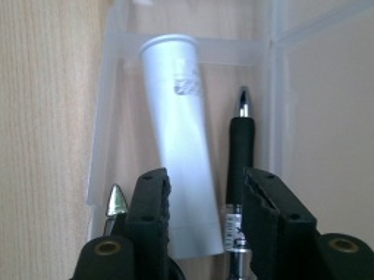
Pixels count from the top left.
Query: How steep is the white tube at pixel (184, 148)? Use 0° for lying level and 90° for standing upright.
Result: 9 deg.
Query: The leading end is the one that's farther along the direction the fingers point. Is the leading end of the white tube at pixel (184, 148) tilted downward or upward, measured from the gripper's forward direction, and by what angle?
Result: 74 deg up.
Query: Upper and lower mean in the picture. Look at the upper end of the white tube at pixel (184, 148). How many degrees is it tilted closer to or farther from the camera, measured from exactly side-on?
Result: 3 deg farther.
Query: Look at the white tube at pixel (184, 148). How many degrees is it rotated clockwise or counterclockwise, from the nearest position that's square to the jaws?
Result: 10 deg CCW.
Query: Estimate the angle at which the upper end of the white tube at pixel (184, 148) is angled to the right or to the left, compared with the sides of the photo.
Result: 10 deg left.
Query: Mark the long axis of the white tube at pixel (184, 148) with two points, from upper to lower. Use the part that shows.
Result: (165, 35) and (203, 256)
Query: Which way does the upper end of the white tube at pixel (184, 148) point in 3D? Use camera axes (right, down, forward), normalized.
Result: x=-0.17, y=-0.98, z=0.06
